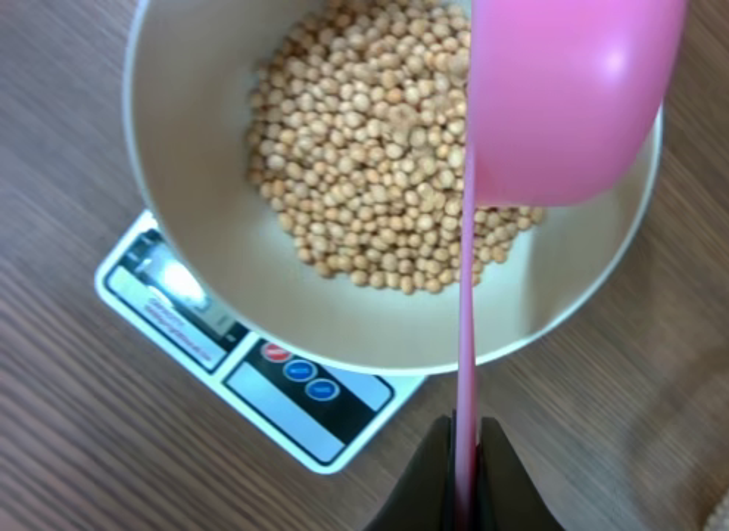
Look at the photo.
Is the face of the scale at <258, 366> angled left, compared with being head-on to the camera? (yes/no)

yes

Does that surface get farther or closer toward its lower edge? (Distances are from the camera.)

farther

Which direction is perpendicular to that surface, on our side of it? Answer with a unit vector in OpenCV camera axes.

x=-0.20, y=0.13, z=-0.97

